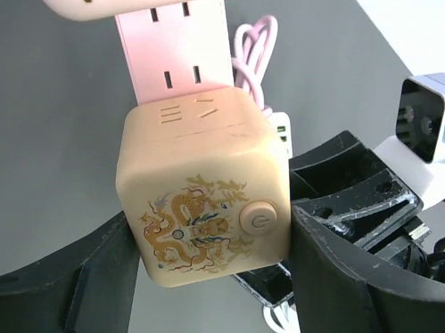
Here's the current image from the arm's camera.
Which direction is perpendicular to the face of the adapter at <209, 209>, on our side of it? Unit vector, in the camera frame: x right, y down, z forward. (0.16, 0.43, -0.89)
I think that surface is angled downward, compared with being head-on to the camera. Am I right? Yes
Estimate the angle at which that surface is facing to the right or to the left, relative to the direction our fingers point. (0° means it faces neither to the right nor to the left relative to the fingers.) 10 degrees right
